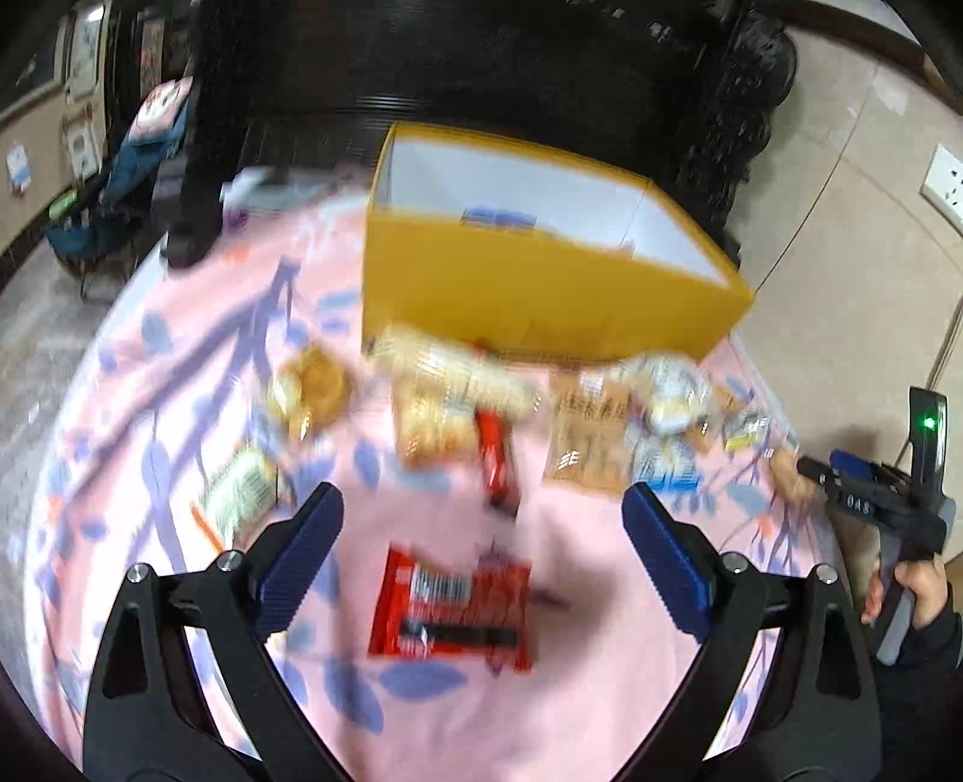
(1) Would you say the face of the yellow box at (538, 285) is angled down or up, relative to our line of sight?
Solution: Down.
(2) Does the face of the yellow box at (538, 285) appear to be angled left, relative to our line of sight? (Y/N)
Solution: N
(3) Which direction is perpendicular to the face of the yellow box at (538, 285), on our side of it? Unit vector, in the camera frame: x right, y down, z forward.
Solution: (0.12, 0.81, -0.58)
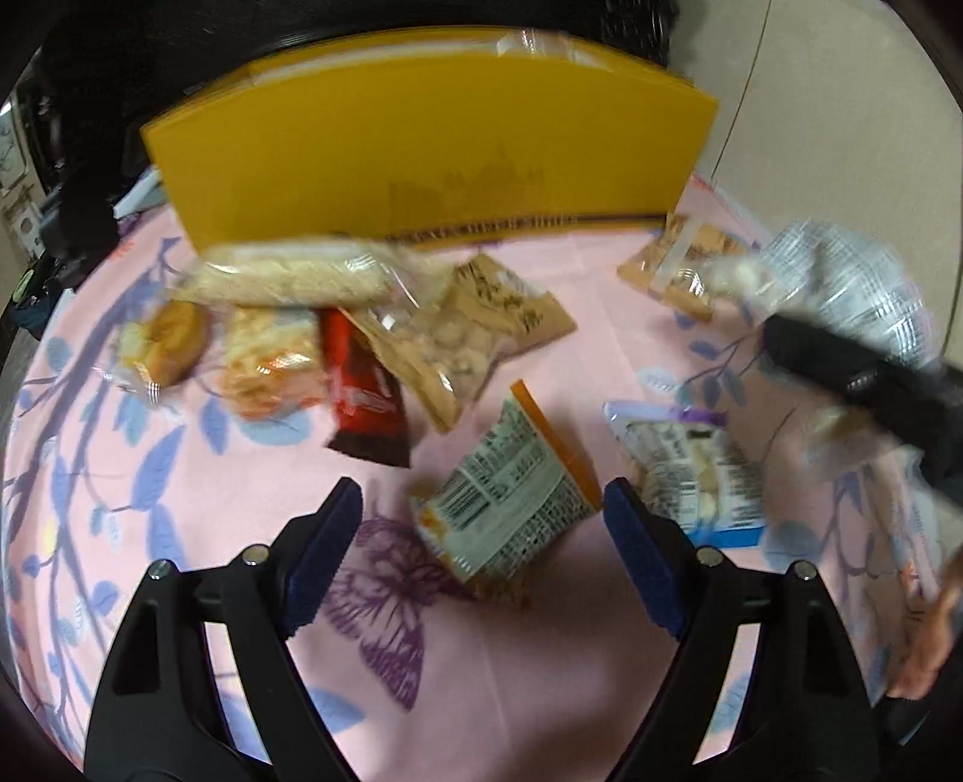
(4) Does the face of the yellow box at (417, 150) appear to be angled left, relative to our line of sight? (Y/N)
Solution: N
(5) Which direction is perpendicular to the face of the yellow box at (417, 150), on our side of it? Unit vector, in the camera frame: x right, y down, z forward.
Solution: (0.29, 0.84, -0.46)
